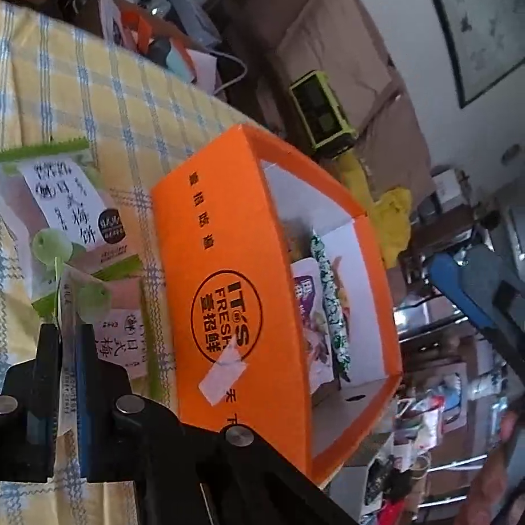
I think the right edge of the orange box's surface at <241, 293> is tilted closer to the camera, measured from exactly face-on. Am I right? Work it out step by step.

Normal (right, down, forward): x=-0.53, y=-0.08, z=-0.85
Result: yes

